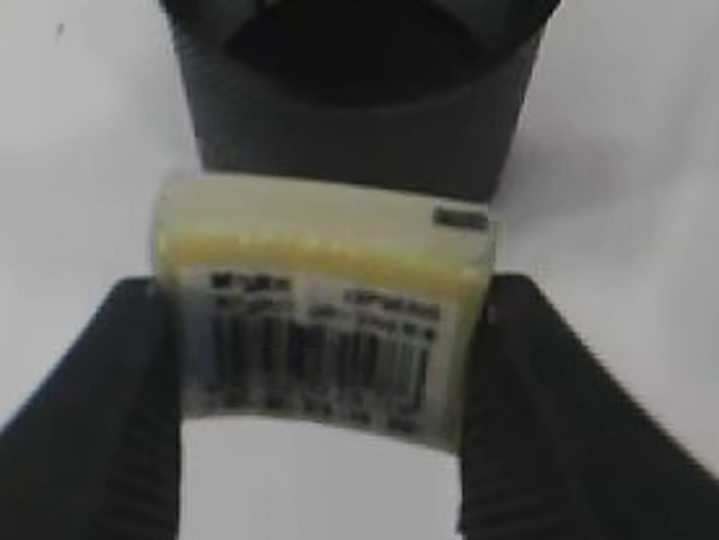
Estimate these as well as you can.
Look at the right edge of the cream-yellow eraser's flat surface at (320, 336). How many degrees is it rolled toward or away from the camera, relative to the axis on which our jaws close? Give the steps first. Normal (right, down, forward): [-0.10, 0.69, -0.72]
Line between the fingertips: [1.00, -0.01, 0.05]
Result: toward the camera by 8°
